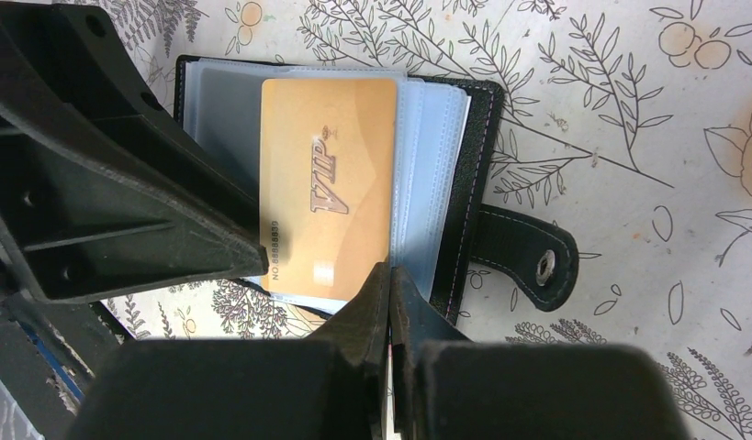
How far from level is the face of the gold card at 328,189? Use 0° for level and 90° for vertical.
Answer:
8°
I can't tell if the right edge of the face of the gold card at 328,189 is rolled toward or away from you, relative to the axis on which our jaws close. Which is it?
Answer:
Toward
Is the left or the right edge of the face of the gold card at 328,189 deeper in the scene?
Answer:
Left
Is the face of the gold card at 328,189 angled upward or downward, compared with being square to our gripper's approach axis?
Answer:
Up
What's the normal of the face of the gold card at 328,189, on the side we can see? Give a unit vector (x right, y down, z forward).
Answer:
[-0.35, 0.12, -0.93]
